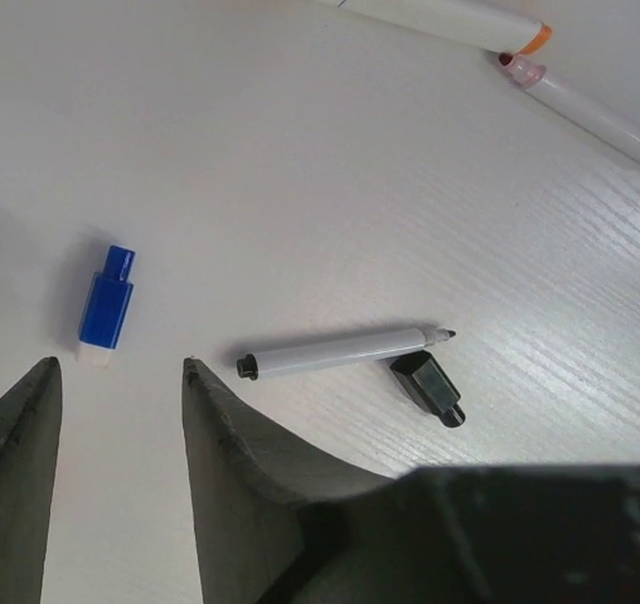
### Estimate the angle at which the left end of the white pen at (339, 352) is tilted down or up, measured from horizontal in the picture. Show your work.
Ends: left (237, 370); right (455, 332)
Result: Down by 10 degrees.

